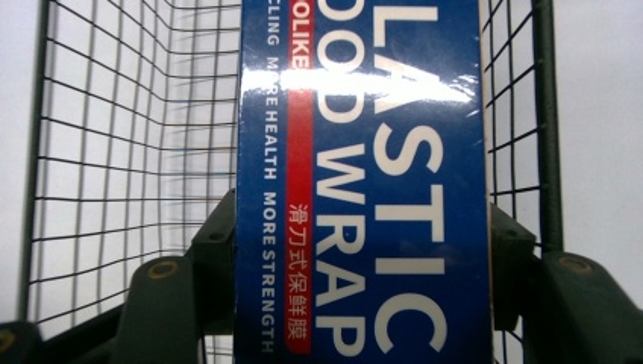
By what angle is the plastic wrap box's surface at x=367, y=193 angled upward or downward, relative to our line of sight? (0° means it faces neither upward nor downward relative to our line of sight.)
1 degree up
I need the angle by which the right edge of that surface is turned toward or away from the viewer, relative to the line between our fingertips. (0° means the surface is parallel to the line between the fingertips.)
2 degrees toward
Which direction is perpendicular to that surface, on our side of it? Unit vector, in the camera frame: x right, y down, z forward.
[-0.02, -0.05, -1.00]
